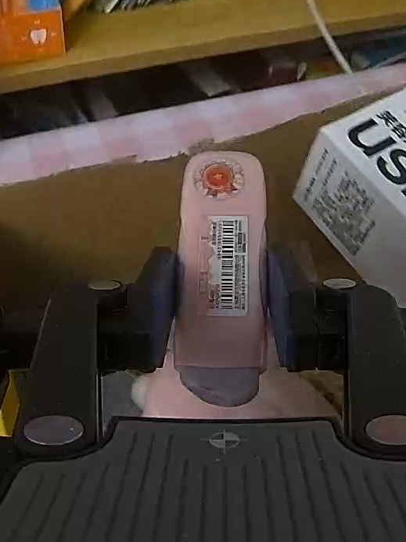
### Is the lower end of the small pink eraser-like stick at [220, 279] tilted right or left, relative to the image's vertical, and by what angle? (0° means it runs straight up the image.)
left by 3 degrees

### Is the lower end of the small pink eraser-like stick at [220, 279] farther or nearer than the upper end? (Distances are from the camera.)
nearer

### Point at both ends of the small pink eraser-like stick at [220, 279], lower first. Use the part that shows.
[213, 405] and [227, 152]

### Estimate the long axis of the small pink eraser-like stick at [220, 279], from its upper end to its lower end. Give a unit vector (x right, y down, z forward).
x=-0.07, y=0.91, z=-0.40

